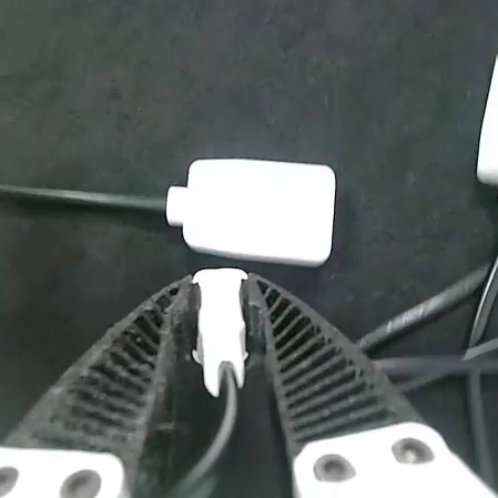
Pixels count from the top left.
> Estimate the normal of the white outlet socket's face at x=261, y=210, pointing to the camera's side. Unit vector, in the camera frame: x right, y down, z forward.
x=-0.09, y=-0.11, z=-0.99
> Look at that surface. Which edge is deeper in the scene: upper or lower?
the upper edge
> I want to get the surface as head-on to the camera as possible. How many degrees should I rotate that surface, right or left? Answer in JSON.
{"turn": "right", "degrees": 4}
